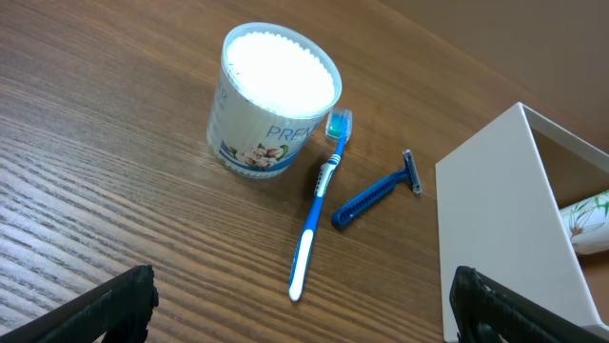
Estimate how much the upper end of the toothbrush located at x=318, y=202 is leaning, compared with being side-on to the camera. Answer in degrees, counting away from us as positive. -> 38
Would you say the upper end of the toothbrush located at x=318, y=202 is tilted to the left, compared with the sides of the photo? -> no
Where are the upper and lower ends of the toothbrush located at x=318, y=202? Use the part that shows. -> x=346, y=110 and x=288, y=299
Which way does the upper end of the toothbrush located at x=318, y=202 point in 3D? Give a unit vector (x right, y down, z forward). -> [0.27, -0.73, 0.62]
